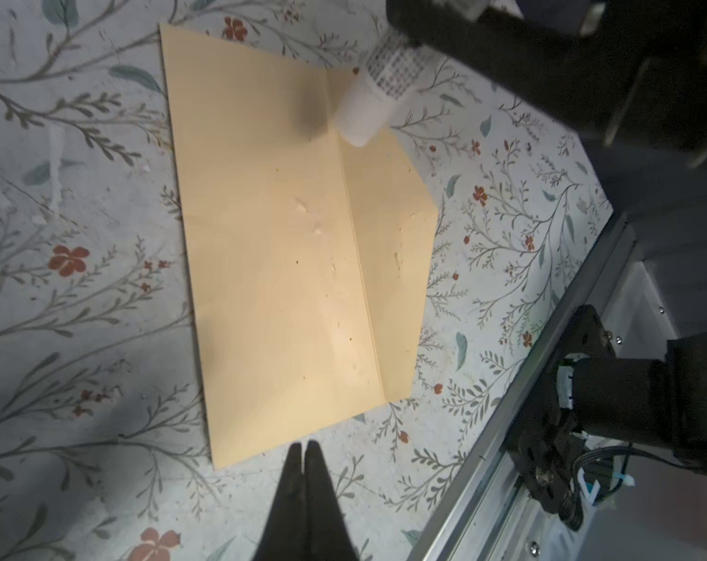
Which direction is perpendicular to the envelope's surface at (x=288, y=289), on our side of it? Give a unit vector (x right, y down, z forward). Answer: x=0.59, y=-0.19, z=-0.79
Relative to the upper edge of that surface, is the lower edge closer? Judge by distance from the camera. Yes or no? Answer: yes
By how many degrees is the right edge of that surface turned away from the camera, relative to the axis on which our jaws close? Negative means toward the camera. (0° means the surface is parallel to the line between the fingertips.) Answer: 26
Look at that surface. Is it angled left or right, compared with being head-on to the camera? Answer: right
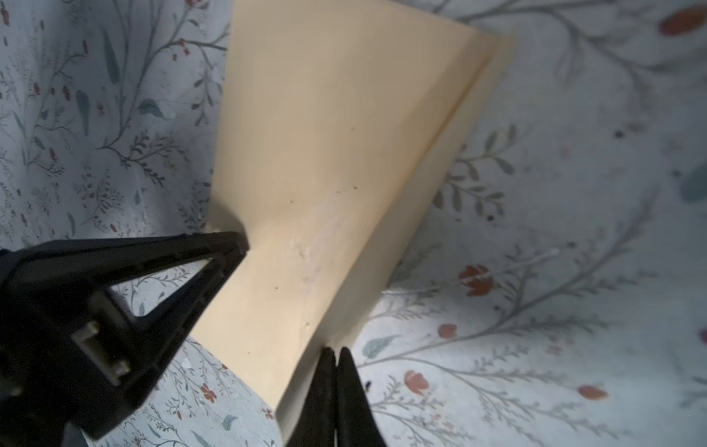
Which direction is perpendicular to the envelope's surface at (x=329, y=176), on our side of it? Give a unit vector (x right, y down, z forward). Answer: x=-0.39, y=0.27, z=-0.88
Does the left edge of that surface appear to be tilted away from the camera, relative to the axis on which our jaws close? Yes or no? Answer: yes
